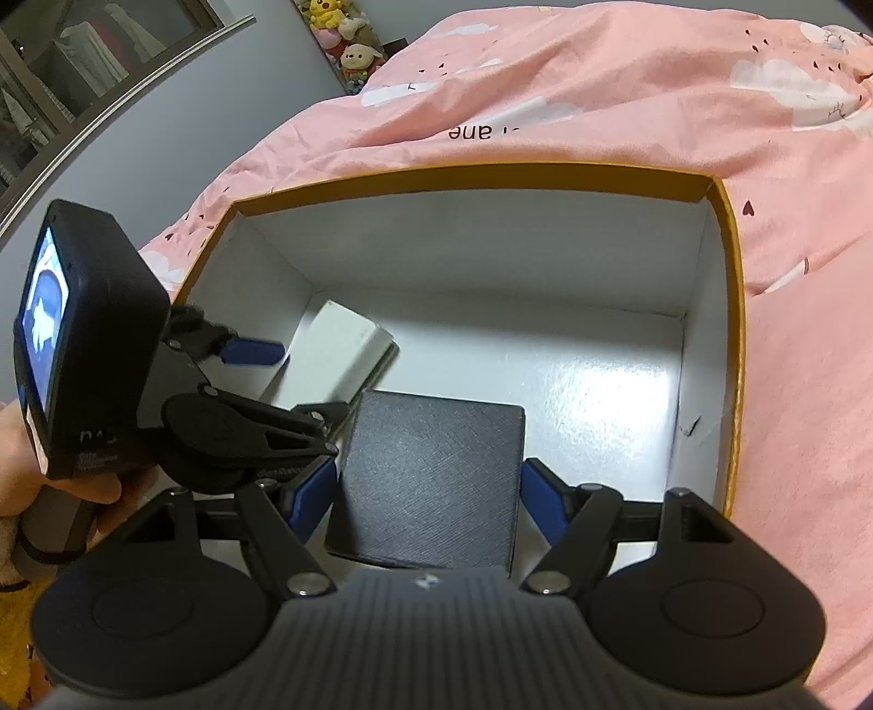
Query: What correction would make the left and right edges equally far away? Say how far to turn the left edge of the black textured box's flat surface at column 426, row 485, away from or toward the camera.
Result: turn it 6° toward the camera
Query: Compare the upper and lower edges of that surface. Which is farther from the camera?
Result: the upper edge
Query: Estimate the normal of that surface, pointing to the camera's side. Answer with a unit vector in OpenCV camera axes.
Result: x=-0.09, y=-0.53, z=-0.84
